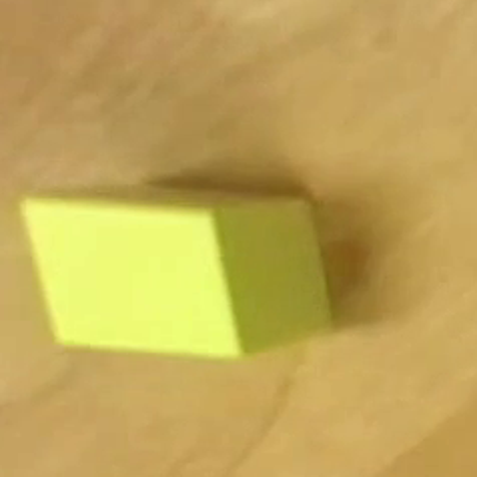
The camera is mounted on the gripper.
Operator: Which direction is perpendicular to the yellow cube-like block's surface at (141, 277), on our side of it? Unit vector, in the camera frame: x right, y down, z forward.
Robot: [-0.57, 0.30, -0.77]
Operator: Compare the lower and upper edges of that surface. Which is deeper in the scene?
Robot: the lower edge
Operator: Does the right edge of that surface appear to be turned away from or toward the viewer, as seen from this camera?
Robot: toward the viewer
